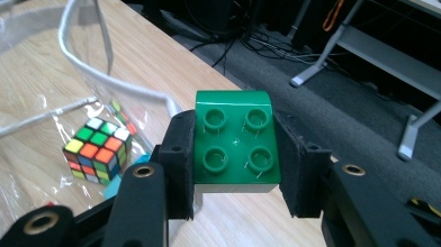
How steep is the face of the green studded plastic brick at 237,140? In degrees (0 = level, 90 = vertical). 24 degrees
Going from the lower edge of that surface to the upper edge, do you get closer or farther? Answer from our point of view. farther
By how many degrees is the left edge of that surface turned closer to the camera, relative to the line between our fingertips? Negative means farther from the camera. 0
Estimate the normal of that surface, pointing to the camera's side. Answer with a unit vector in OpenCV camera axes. [0.05, -0.35, -0.94]
